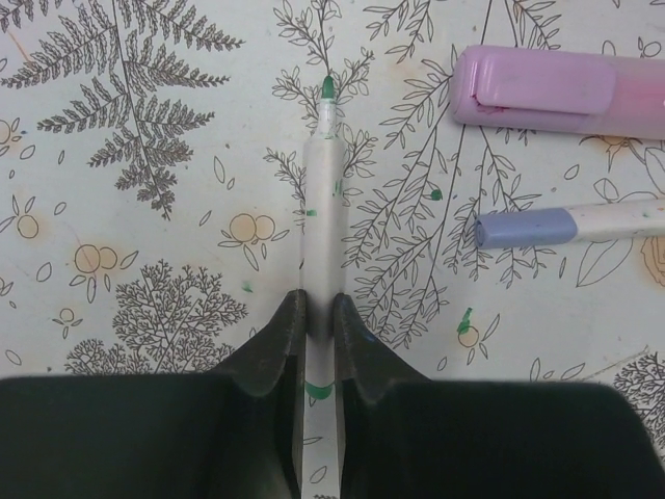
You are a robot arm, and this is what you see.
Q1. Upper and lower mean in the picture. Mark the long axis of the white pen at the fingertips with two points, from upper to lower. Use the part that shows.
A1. (326, 76) and (317, 398)

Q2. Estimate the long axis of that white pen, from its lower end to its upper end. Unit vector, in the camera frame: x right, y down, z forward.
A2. x=0.03, y=-0.99, z=-0.11

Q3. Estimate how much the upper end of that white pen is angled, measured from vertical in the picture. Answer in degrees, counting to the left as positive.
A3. -2

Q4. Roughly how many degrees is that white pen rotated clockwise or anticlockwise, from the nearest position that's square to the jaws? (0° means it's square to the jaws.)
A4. 2° clockwise

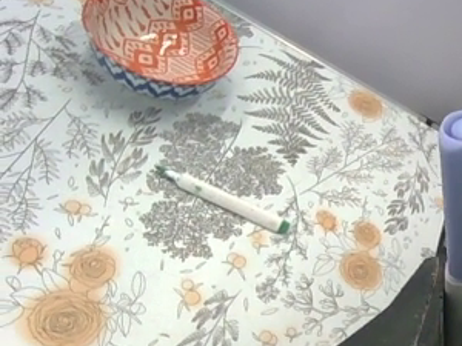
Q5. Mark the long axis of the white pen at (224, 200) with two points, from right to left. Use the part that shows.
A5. (289, 230) and (155, 168)

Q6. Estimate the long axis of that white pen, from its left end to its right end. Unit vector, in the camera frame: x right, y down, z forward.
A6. x=0.89, y=0.45, z=0.00

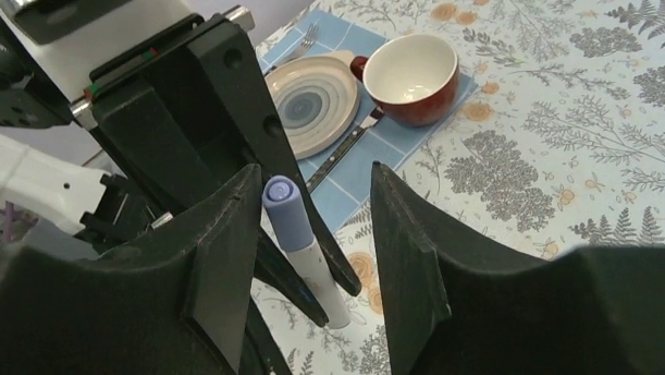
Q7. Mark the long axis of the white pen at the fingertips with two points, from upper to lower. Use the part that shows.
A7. (269, 179) and (343, 327)

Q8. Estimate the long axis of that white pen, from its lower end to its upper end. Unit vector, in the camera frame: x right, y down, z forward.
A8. x=-0.24, y=-0.64, z=-0.73

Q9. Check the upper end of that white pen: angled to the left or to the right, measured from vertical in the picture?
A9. Left

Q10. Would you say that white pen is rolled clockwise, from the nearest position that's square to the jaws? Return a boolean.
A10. False

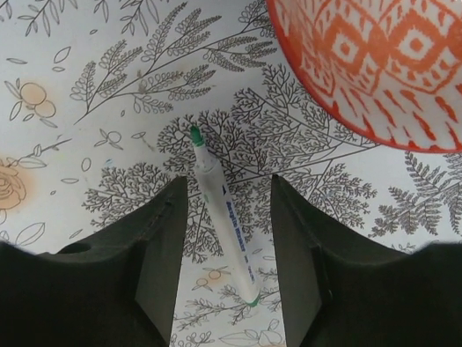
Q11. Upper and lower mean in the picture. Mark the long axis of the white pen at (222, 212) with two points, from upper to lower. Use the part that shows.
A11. (193, 126) and (253, 306)

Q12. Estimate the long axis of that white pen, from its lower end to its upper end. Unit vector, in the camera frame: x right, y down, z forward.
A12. x=-0.25, y=-0.83, z=-0.49

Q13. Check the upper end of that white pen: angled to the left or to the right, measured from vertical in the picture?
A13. Left

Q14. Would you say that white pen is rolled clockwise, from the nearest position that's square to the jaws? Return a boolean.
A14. False

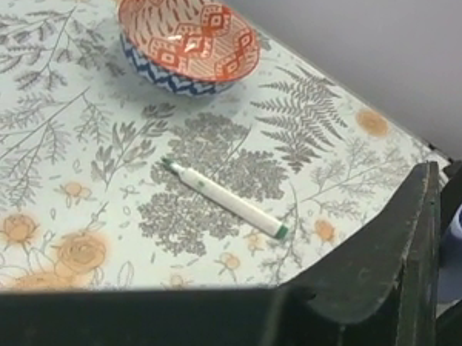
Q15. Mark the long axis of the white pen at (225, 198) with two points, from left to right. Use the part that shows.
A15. (161, 160) and (286, 235)

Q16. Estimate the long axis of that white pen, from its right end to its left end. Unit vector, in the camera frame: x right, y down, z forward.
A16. x=-0.83, y=-0.55, z=0.02

